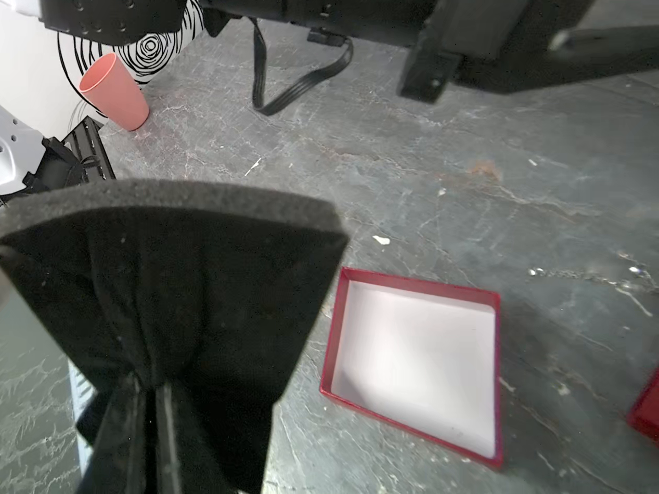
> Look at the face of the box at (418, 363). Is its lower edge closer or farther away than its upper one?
Closer
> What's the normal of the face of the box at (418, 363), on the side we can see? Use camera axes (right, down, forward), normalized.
(-0.23, -0.43, -0.87)
